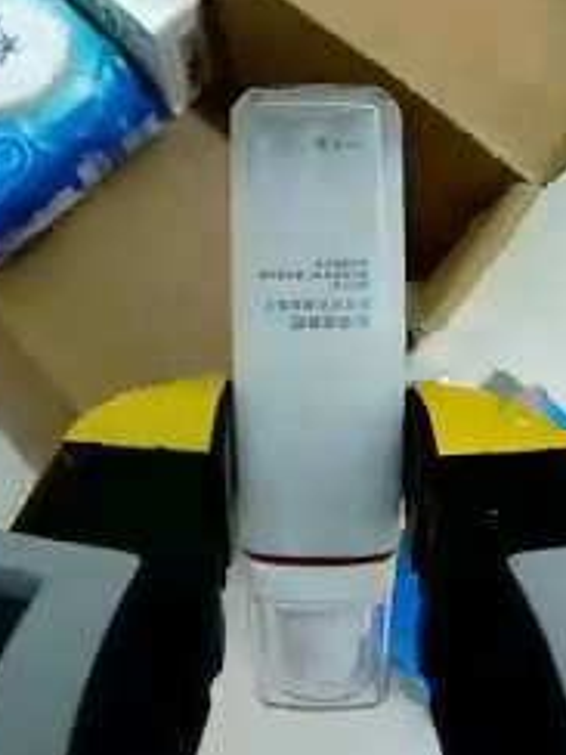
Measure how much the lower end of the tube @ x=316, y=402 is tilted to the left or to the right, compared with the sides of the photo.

1 deg right

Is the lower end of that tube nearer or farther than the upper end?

farther

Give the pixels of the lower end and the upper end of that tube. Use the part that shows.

x=323, y=708 and x=307, y=87

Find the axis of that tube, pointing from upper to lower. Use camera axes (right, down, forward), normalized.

x=0.03, y=0.97, z=0.23

